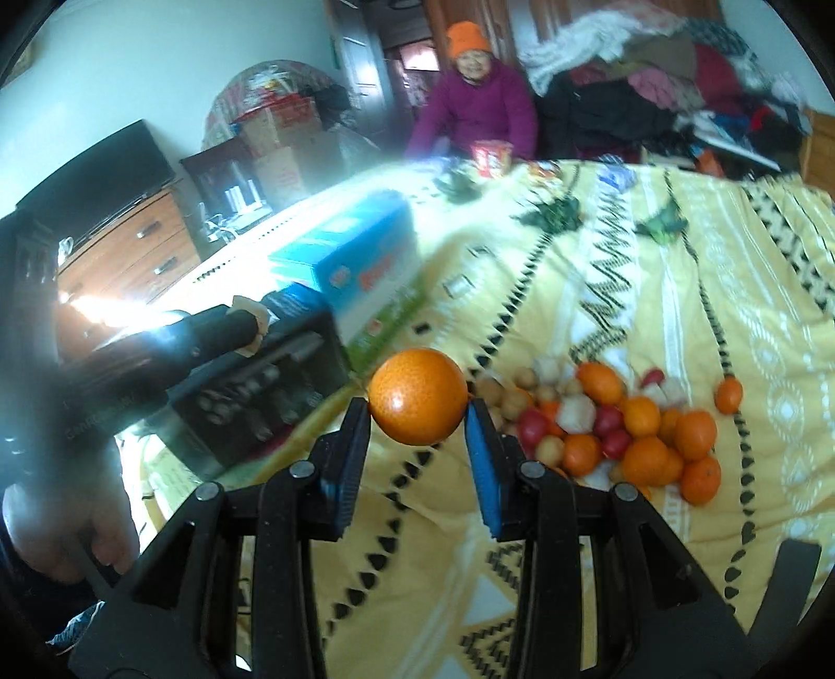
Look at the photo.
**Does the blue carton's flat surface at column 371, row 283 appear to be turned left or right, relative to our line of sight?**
Right

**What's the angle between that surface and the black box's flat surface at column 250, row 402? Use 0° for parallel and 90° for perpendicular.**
14°

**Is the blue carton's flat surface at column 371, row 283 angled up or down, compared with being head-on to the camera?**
Down

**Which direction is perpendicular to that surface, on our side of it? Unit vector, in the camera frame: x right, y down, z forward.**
[0.85, 0.23, -0.47]

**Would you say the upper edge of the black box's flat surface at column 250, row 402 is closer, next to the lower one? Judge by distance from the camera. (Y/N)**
Y

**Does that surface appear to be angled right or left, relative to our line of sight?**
Right

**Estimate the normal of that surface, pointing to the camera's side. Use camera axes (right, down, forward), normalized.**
[0.71, 0.38, -0.60]

